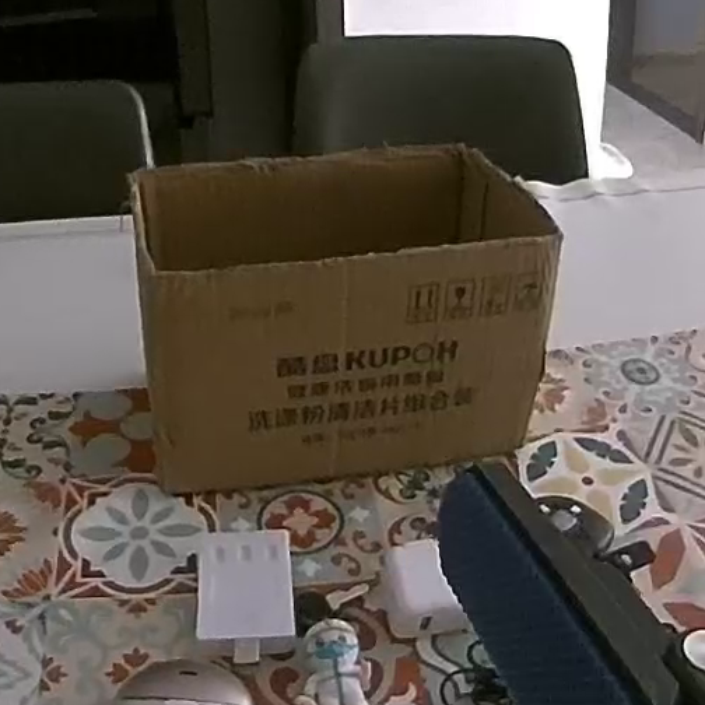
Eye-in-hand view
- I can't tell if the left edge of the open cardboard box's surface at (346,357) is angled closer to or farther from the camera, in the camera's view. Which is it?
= closer
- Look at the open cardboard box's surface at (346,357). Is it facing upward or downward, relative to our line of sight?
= down
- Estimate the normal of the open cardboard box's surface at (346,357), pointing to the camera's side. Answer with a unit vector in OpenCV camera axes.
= (0.23, 0.57, -0.79)
